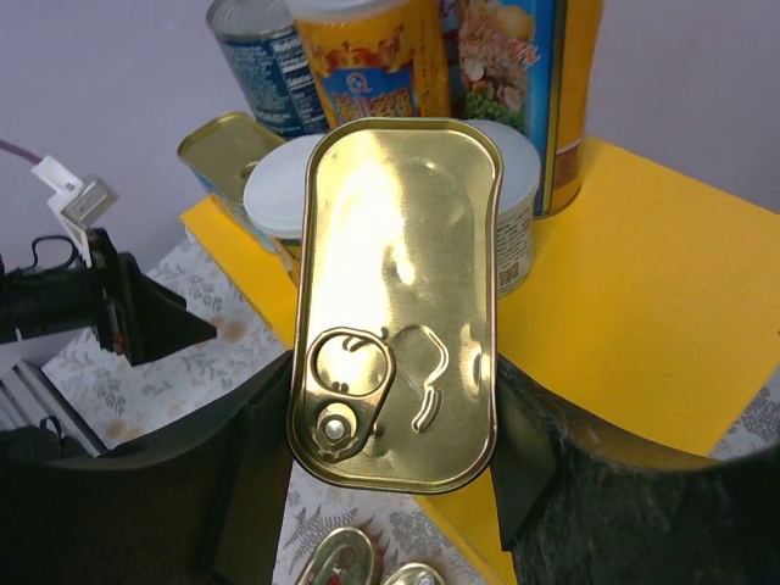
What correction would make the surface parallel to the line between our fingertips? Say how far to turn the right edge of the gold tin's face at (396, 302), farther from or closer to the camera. Turn it 4° farther from the camera.
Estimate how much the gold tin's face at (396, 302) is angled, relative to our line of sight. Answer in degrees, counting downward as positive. -12
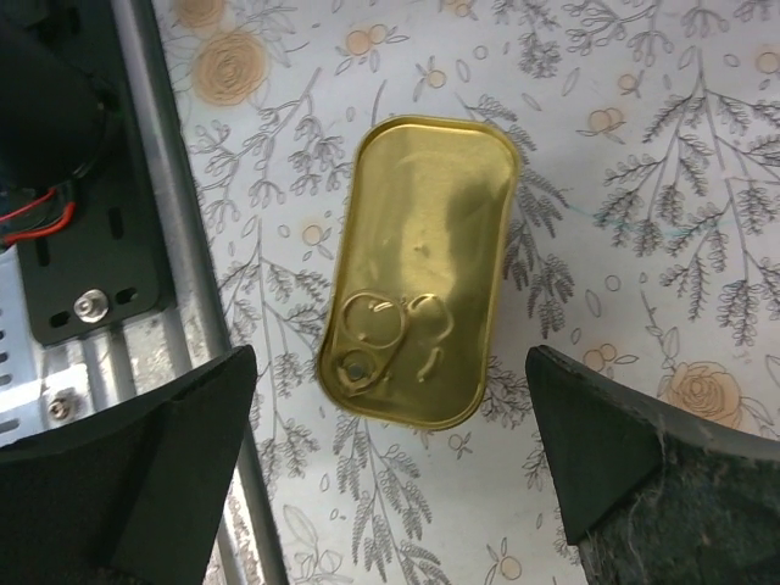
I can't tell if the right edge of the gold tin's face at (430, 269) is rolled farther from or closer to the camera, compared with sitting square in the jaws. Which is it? Closer to the camera.
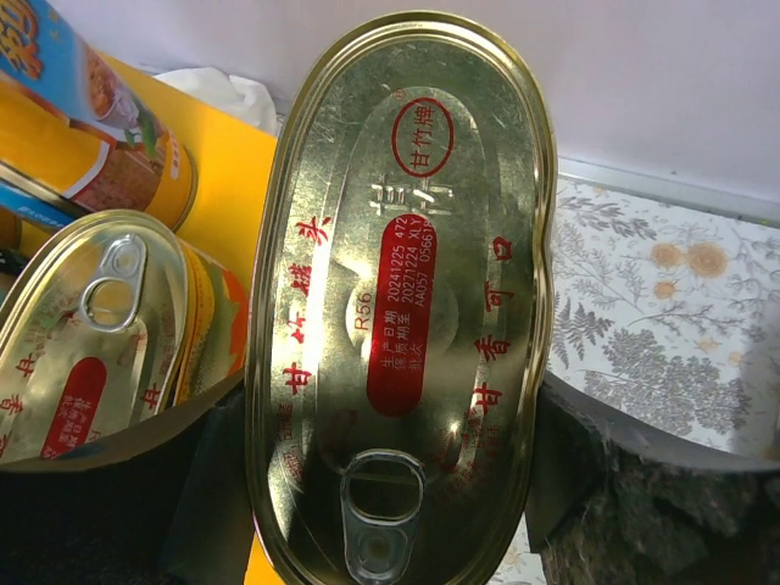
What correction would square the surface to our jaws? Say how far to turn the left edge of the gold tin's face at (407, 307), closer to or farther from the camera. 0°.
